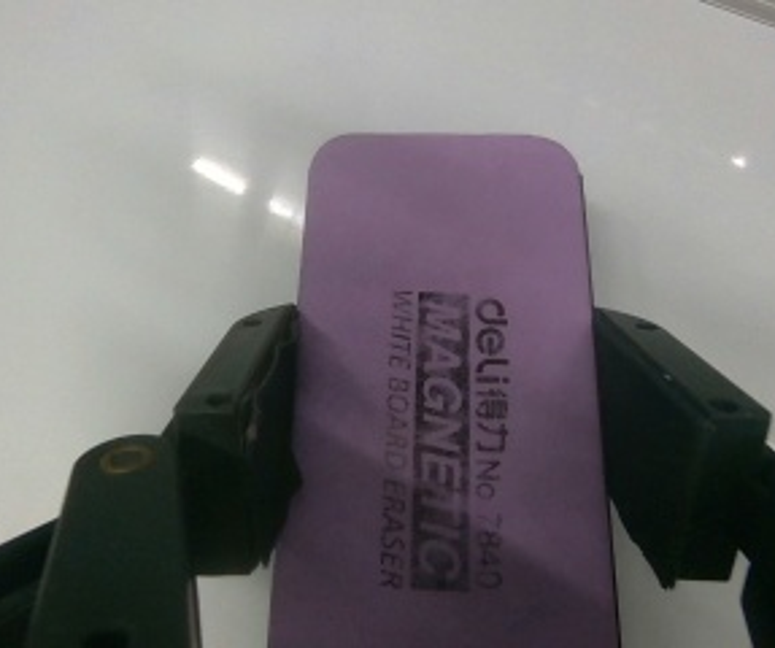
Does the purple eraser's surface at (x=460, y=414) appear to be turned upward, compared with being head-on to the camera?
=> yes
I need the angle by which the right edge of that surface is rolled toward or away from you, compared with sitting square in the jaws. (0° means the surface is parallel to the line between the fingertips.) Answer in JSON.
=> {"direction": "toward", "degrees": 3}
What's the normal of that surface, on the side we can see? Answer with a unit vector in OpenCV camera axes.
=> (-0.04, -0.29, -0.96)
